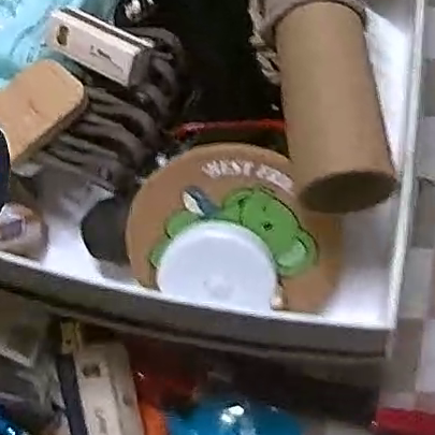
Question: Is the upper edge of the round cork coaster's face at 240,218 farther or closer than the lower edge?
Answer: closer

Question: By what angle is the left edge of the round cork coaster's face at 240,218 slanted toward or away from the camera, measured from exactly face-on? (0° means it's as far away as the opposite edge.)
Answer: away by 5°

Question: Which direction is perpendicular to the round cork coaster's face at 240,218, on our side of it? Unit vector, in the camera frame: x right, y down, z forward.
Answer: (-0.11, 0.35, -0.93)

